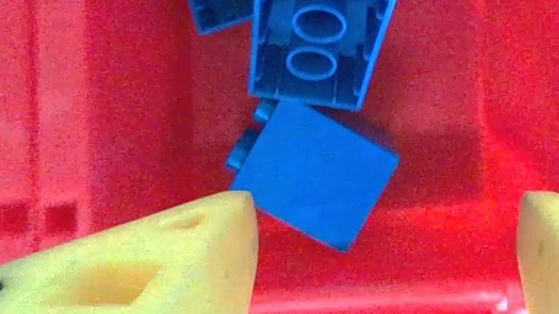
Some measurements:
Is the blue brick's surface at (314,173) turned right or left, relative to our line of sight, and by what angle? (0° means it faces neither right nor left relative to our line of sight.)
2 deg left
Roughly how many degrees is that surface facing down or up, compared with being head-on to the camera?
16 deg down
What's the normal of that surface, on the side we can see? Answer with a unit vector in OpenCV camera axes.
x=-0.09, y=0.25, z=-0.96
